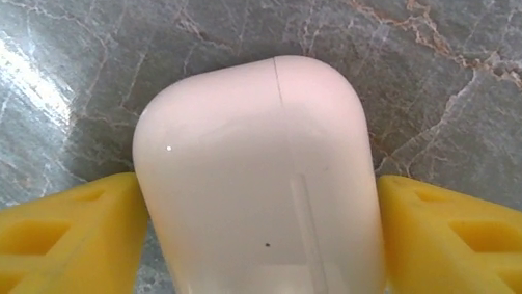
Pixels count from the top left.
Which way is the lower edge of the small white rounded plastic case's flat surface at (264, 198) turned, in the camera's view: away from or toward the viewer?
away from the viewer
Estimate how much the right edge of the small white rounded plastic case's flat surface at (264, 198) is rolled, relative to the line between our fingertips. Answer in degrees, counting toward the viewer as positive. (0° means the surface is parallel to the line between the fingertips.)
1
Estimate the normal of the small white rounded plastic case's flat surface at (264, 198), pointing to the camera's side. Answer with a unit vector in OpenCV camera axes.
[-0.01, 0.44, -0.90]
